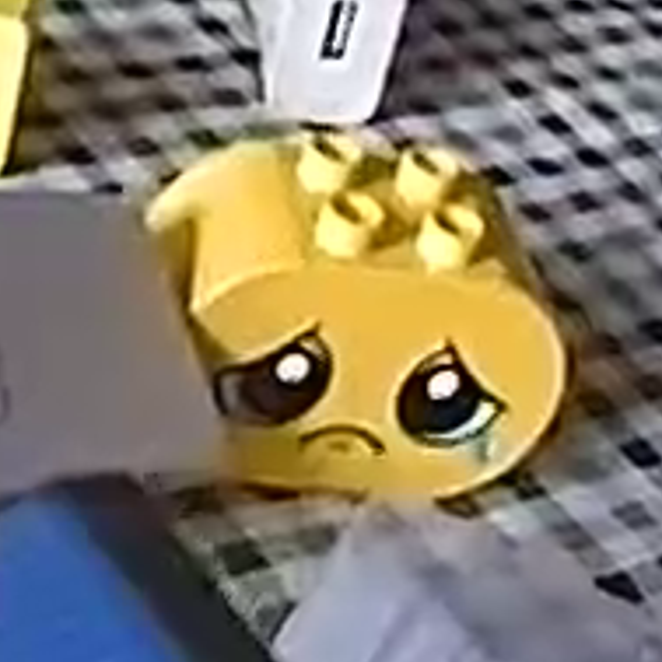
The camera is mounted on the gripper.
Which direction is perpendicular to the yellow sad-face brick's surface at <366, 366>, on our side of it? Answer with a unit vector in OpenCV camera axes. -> x=0.19, y=0.54, z=-0.82
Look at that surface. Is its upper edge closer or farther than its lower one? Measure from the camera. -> closer
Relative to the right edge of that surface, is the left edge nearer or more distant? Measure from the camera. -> nearer
